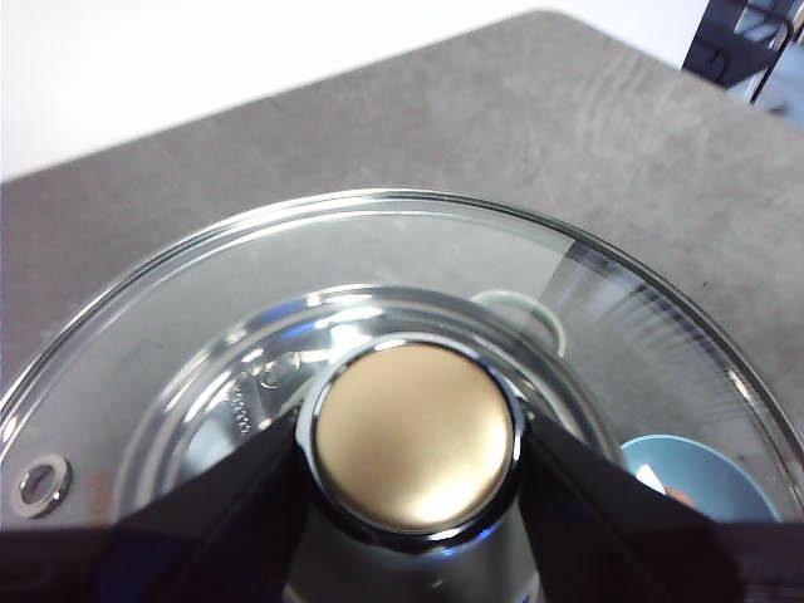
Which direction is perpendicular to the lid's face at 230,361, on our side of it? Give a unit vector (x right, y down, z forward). x=0.05, y=-0.47, z=-0.88
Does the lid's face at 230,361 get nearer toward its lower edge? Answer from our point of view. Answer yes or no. Yes.
